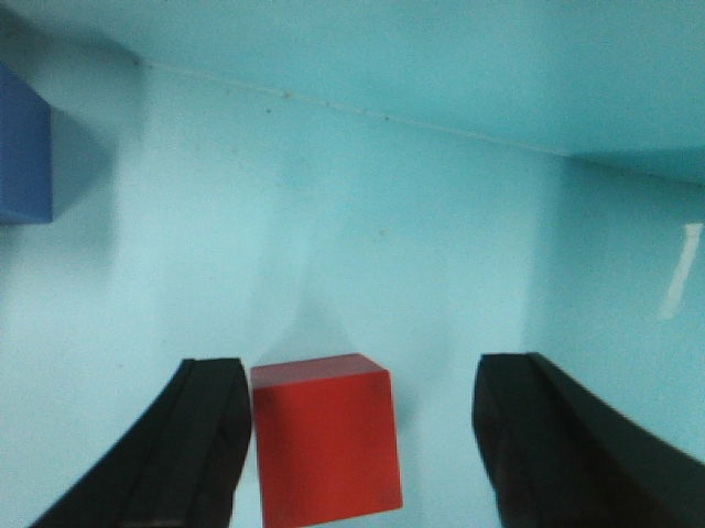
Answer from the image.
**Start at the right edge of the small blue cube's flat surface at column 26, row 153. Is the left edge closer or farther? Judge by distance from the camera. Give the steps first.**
Normal (right, down, forward): [0.97, -0.03, 0.25]
Result: Closer

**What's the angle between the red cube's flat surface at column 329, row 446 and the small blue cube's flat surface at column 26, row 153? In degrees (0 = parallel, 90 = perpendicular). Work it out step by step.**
Normal (right, down, forward): [0.22, -0.05, -0.97]
Other normal: [0.97, -0.03, 0.25]
Result: 88°

